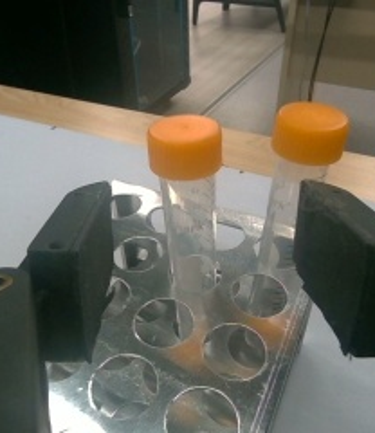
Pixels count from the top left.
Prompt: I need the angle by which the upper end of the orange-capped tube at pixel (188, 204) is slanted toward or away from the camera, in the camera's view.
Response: toward the camera by 41 degrees

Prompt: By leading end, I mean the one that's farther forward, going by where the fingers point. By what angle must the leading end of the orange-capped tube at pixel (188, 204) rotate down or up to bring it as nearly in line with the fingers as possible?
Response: turn it up by 68 degrees

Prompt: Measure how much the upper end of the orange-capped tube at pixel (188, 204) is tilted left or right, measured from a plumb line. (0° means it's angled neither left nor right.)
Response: left by 1 degree

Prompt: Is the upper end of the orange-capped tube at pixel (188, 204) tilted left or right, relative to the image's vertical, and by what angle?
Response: left by 3 degrees

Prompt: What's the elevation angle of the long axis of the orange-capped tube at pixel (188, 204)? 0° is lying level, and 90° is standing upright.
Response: 89 degrees

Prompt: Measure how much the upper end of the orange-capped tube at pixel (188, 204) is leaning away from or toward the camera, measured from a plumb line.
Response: 0 degrees

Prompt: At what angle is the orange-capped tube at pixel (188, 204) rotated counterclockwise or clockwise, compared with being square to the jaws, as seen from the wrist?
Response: counterclockwise by 4 degrees

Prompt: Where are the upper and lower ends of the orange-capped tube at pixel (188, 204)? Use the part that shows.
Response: (184, 115) and (192, 291)

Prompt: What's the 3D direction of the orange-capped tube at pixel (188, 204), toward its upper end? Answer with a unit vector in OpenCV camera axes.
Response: [-0.04, -0.76, -0.64]

